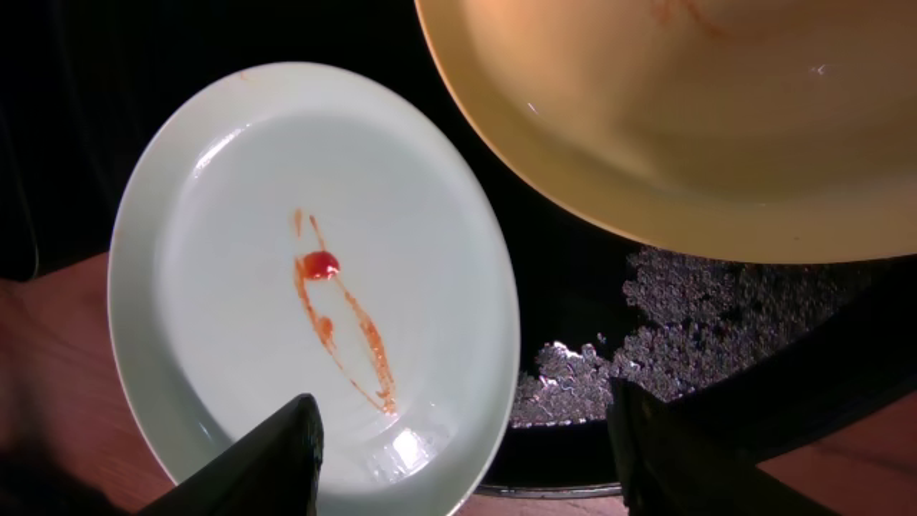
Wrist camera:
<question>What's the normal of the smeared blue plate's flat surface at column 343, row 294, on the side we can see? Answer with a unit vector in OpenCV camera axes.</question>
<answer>x=-0.38, y=0.16, z=-0.91</answer>
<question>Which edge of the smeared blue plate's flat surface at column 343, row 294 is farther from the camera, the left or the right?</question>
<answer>The left edge.</answer>
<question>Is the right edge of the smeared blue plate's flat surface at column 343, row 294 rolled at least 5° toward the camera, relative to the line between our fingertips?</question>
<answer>Yes.</answer>
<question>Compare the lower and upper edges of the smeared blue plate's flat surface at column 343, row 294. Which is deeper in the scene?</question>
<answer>The lower edge.</answer>
